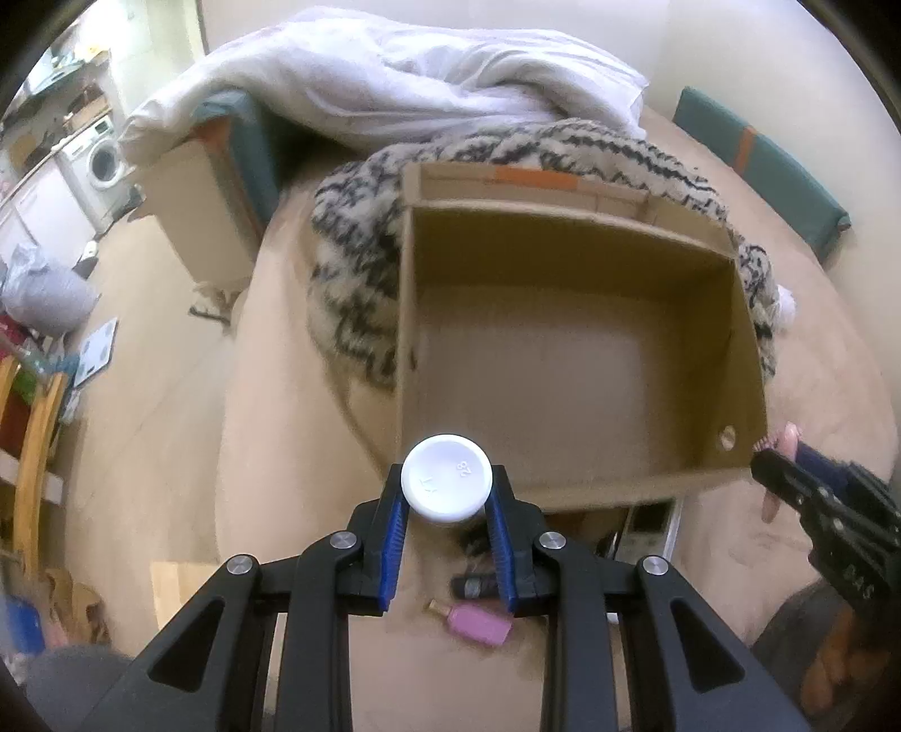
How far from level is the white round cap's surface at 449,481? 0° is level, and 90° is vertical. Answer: 1°
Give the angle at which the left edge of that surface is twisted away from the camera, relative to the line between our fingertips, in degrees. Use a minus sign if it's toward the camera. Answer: 0
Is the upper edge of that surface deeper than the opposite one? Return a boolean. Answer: True
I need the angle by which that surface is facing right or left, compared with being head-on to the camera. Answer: Right by 1°
